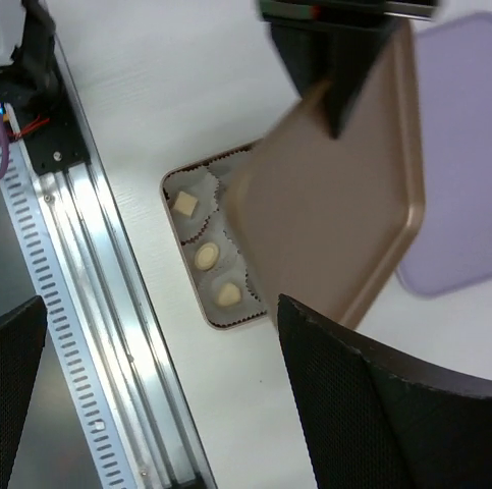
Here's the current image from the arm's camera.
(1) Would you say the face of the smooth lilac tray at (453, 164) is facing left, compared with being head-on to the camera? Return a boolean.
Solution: False
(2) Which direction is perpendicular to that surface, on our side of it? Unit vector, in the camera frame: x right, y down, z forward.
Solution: x=0.16, y=-0.04, z=-0.99
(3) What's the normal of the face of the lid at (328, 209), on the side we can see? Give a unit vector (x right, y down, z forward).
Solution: x=0.75, y=0.25, z=-0.61
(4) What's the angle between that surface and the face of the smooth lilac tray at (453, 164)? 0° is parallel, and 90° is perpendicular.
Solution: 44 deg.
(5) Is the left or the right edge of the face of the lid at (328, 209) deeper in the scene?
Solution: The right edge.
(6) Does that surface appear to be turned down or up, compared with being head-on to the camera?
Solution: Down.
